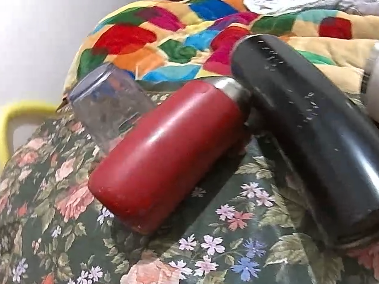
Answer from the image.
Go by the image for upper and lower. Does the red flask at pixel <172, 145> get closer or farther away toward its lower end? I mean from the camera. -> closer
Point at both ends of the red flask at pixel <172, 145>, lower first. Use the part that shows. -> <114, 214> and <237, 82>
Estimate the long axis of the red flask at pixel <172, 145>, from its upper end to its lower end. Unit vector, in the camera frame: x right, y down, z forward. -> x=-0.64, y=0.70, z=-0.33
